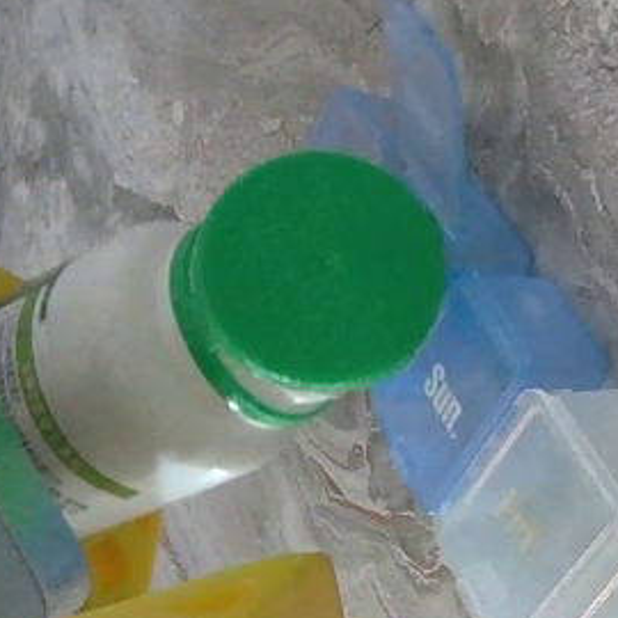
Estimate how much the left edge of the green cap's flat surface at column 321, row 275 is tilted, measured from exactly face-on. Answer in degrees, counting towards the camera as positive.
-1
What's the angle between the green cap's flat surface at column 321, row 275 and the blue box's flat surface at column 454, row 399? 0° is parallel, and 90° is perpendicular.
62°.
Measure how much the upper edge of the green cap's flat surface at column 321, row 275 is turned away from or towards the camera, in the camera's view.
Away from the camera by 8°.
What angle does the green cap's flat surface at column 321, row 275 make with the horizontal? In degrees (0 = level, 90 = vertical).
65°.
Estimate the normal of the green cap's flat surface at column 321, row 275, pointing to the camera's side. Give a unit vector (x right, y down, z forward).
x=-0.03, y=-0.10, z=-0.99
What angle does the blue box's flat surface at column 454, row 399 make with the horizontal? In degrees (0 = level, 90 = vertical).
6°.
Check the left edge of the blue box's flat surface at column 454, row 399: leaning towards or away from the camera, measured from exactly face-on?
Away from the camera.
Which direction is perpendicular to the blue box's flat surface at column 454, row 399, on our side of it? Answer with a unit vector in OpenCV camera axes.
x=-0.90, y=-0.03, z=-0.44
